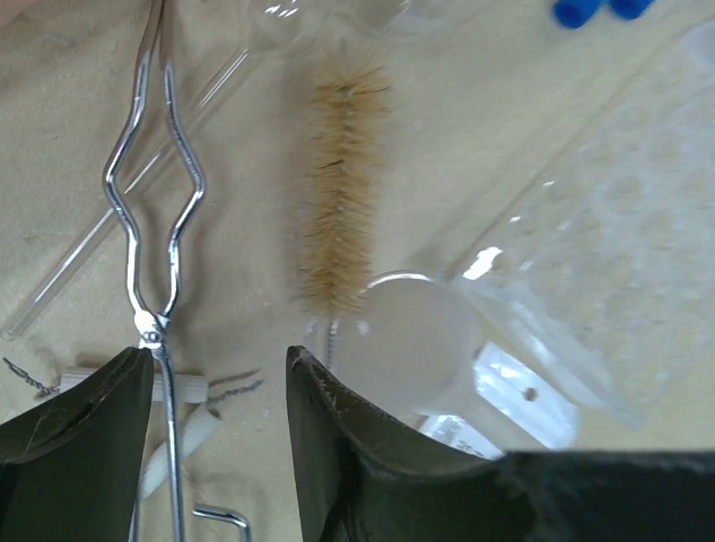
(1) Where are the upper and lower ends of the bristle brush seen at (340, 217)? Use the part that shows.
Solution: (358, 57) and (323, 365)
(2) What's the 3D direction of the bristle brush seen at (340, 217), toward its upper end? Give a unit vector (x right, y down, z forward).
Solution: x=0.12, y=-0.98, z=-0.15
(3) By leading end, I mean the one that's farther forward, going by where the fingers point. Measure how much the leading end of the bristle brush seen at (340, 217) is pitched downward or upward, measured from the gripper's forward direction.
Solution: 53° up.
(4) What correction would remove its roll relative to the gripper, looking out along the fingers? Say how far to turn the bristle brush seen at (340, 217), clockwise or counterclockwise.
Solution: Turn it 5° CCW.
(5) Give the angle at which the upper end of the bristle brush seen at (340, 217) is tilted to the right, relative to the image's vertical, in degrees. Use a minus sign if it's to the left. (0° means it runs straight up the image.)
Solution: 6
